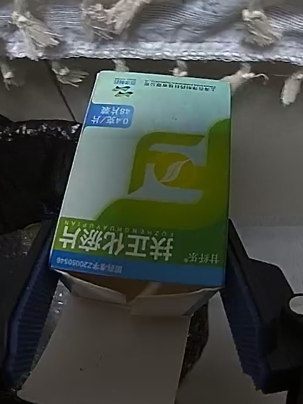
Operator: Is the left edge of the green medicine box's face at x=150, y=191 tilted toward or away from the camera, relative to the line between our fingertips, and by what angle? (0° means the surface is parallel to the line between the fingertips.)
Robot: 5° away
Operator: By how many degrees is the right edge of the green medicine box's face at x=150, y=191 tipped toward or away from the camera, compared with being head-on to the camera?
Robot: 4° toward
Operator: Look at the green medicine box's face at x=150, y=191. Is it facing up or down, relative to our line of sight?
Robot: Up
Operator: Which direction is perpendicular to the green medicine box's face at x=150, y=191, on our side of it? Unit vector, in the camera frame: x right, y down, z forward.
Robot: (-0.06, -0.43, -0.90)
